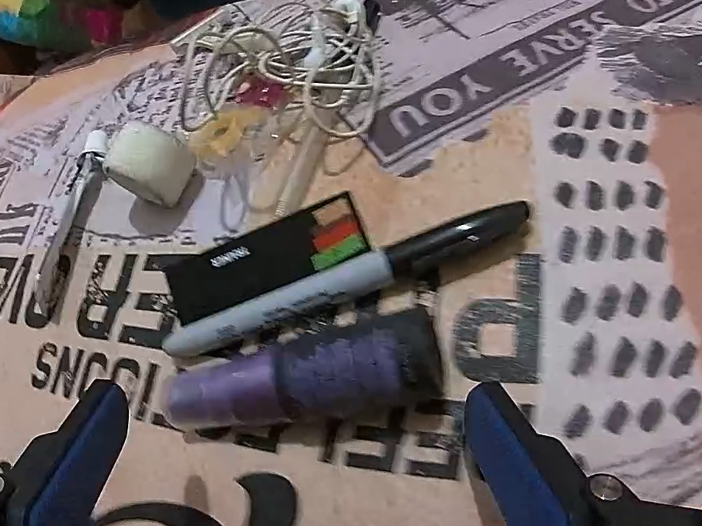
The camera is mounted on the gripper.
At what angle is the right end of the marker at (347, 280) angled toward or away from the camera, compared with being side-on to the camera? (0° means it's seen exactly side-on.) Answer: 10° toward the camera
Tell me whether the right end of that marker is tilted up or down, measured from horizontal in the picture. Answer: Up
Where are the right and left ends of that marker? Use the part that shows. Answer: (529, 208) and (162, 348)
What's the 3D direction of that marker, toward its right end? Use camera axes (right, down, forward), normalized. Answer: [0.92, -0.36, -0.13]
